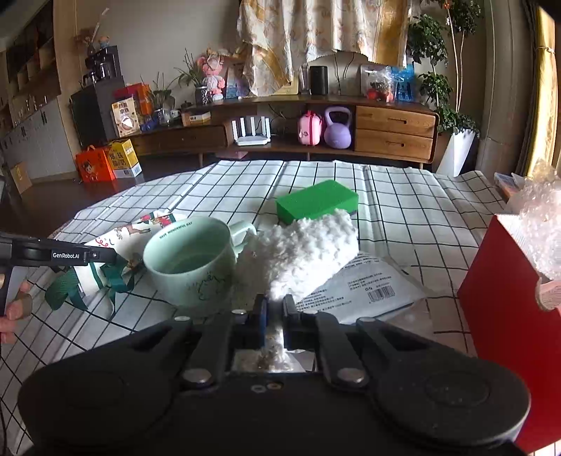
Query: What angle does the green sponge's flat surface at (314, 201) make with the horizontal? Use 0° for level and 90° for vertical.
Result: 2°
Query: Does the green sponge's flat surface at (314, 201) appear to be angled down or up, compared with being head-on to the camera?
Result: up
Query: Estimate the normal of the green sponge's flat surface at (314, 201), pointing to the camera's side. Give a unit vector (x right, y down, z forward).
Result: x=-0.10, y=-0.80, z=-0.60
